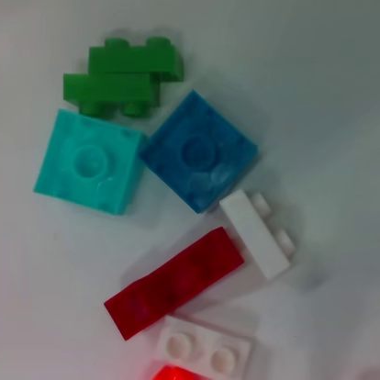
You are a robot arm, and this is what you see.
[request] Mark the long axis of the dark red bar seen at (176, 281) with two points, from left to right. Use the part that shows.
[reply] (115, 323) and (233, 242)
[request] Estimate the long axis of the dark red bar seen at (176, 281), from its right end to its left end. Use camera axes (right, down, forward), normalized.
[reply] [-0.82, 0.56, 0.14]
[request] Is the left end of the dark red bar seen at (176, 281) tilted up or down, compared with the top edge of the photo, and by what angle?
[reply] 34° down
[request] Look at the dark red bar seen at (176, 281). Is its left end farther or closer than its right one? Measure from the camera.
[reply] Farther
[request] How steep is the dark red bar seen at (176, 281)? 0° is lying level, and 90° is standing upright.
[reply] 2°
